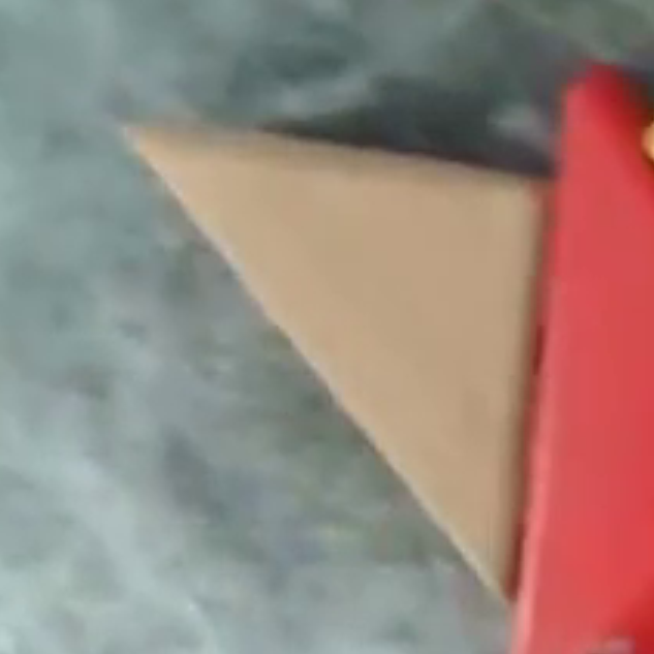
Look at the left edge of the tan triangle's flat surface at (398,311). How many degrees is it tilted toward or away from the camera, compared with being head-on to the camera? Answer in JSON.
{"direction": "away", "degrees": 21}
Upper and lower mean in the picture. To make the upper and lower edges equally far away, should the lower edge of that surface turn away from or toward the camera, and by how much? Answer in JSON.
{"turn": "toward", "degrees": 14}
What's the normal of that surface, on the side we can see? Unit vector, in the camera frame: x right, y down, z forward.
x=-0.39, y=0.24, z=-0.89
